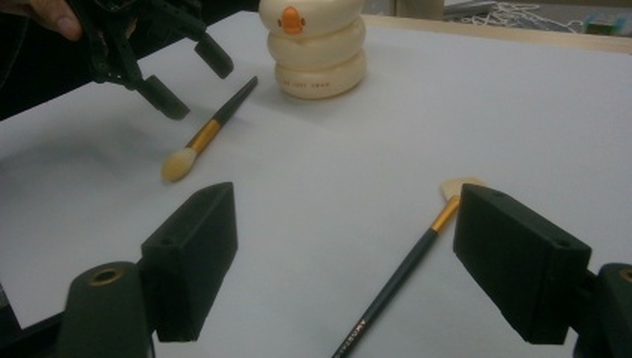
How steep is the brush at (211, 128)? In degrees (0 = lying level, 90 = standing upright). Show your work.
Ends: lower (165, 180); upper (256, 78)
Axis, upper to lower (right, down, forward): x=-0.27, y=0.66, z=-0.70
Up: x=-0.15, y=-0.71, z=-0.68
Result: 3°

